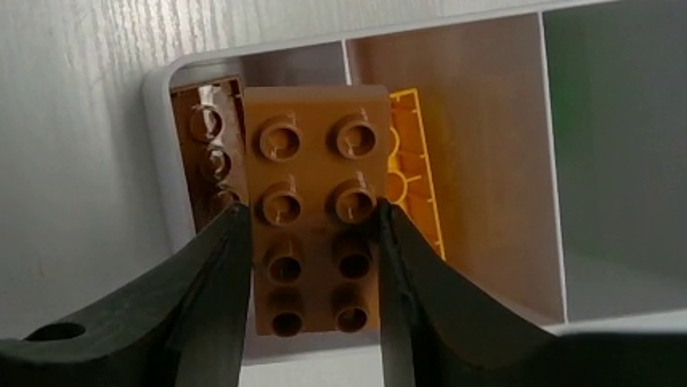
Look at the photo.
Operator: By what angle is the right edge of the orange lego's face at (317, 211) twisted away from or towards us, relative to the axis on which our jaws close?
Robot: away by 7 deg
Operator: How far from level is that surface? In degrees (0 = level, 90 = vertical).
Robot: 21 deg
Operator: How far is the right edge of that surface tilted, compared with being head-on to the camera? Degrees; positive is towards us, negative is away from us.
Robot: -5
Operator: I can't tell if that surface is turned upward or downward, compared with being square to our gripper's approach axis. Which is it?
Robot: up
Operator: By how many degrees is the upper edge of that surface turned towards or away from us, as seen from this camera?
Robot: towards by 25 deg
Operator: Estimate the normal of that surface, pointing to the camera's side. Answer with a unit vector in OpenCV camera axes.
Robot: (0.12, 0.40, -0.91)
